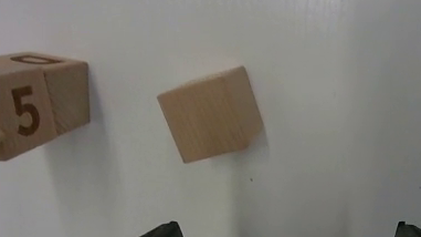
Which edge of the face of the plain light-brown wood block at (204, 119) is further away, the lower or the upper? lower
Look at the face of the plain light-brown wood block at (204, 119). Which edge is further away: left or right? left
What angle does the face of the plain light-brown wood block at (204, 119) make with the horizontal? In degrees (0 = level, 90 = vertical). 1 deg
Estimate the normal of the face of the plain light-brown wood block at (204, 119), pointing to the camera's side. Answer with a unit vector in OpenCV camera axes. x=-0.35, y=0.27, z=-0.90
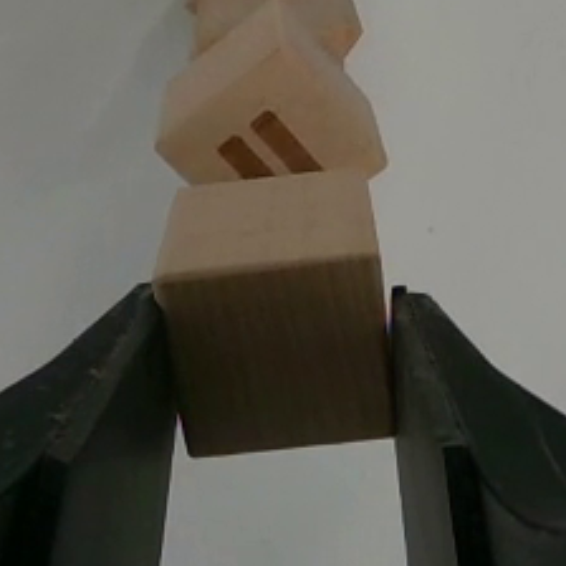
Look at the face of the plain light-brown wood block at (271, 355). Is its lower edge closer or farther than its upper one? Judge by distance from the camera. farther
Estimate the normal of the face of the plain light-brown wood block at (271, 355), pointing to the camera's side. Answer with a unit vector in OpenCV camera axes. x=-0.02, y=0.48, z=-0.88
